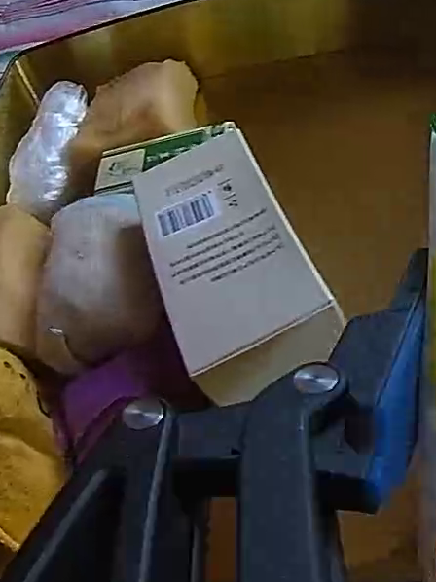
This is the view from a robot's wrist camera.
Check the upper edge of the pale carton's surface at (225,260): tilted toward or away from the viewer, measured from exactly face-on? away from the viewer
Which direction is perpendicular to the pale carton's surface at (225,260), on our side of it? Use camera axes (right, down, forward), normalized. [-0.35, -0.55, -0.76]
